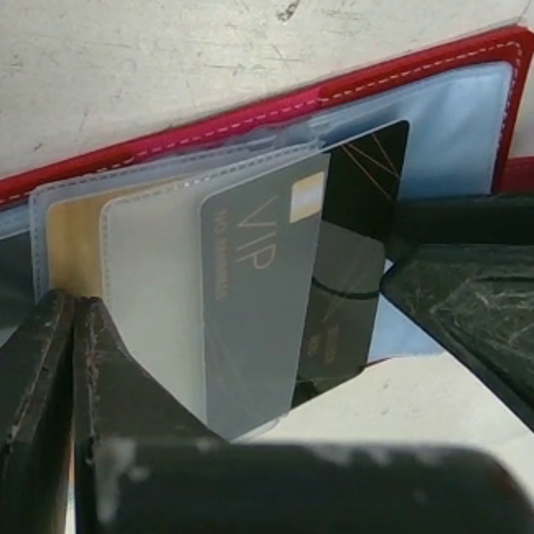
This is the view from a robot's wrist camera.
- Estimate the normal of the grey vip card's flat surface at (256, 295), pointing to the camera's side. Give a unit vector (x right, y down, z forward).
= x=0.53, y=0.53, z=-0.66
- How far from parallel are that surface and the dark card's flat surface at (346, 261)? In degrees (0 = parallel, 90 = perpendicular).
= 3°.
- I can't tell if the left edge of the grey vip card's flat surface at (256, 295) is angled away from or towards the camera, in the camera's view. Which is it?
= Towards.
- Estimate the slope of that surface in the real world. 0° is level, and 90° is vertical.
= 6°.
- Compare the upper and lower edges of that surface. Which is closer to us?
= Upper.
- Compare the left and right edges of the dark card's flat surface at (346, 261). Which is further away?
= Right.
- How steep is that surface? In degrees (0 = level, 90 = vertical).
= 7°.
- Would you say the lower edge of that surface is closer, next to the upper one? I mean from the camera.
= No.
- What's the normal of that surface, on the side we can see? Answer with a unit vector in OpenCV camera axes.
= x=0.57, y=0.51, z=-0.64
